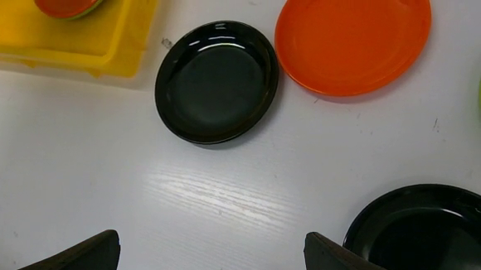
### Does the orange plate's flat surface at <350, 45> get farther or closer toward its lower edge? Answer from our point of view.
Closer

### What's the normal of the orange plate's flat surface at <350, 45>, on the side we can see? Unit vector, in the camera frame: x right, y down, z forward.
x=-0.27, y=-0.33, z=-0.91

